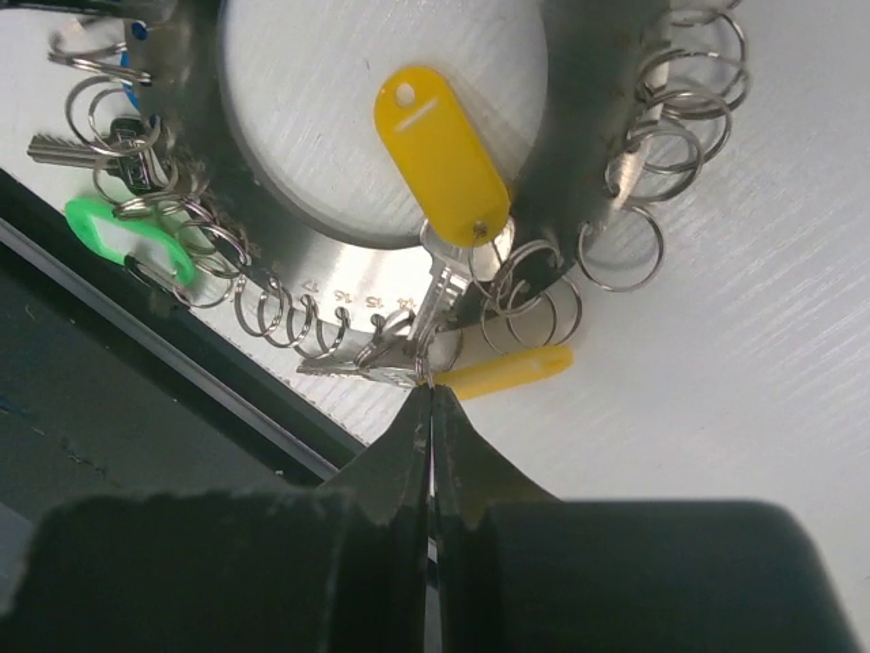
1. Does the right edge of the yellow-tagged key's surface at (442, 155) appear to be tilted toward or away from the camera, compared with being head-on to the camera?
Toward the camera.
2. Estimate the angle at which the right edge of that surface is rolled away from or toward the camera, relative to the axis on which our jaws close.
Toward the camera by 14 degrees.
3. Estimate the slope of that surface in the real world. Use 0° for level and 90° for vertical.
10 degrees.
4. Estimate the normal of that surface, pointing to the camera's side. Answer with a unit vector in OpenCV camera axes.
(-0.25, 0.27, -0.93)
